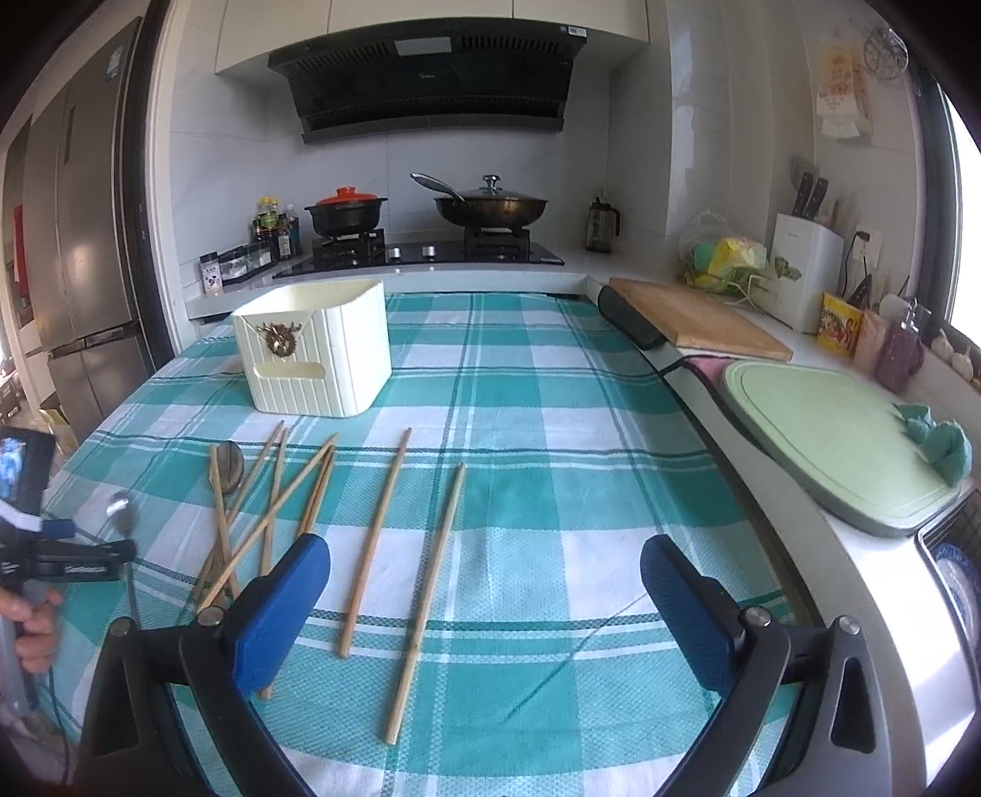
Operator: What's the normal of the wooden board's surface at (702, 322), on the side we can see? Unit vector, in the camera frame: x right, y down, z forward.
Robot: x=0.02, y=-0.86, z=-0.51
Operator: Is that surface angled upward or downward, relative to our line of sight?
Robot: up
